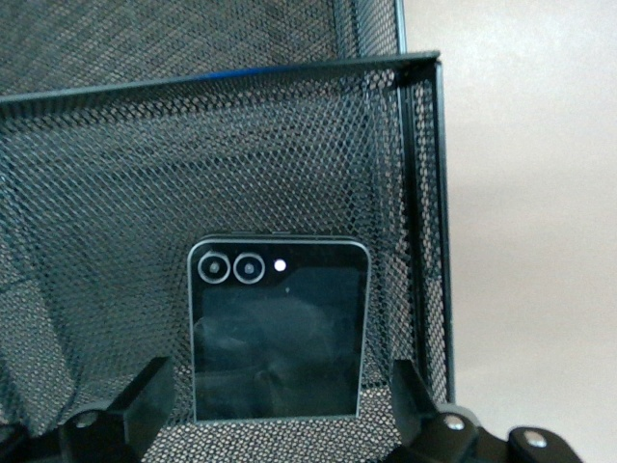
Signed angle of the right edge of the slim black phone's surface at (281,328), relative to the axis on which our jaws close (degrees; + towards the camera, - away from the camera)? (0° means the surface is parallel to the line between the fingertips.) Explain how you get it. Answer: Normal (right, down, forward): x=0.06, y=0.21, z=-0.98
Line between the fingertips: x=1.00, y=-0.01, z=0.00
Result: -3
